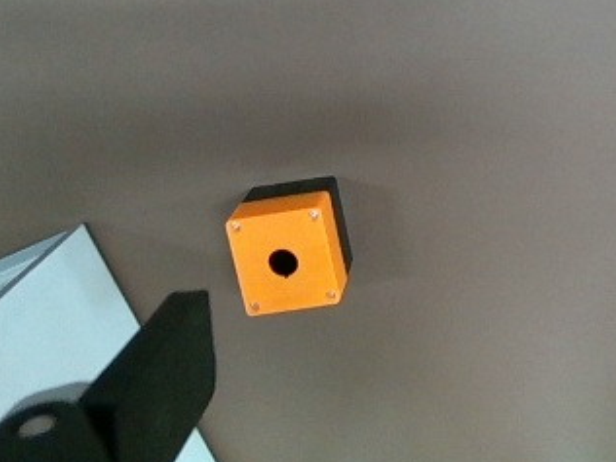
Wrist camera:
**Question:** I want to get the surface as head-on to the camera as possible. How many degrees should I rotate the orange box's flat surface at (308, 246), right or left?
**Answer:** Turn it 15° right.

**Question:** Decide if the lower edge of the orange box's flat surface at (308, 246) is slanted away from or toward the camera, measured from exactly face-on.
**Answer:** Away from the camera.

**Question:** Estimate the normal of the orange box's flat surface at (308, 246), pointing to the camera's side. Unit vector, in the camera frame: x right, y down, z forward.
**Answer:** x=-0.23, y=0.43, z=-0.87

